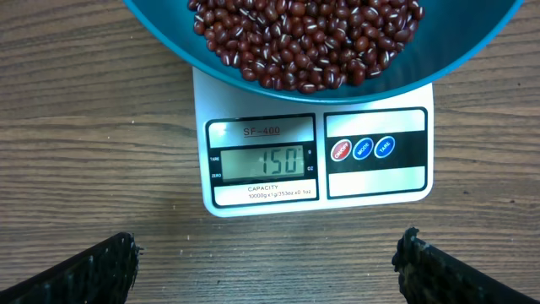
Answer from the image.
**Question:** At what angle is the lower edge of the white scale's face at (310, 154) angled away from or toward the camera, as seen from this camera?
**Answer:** 6° away.

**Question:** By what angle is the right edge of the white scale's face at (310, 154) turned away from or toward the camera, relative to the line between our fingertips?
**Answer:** 3° away.

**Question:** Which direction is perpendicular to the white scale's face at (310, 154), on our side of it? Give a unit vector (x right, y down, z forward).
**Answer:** x=0.05, y=0.10, z=-0.99

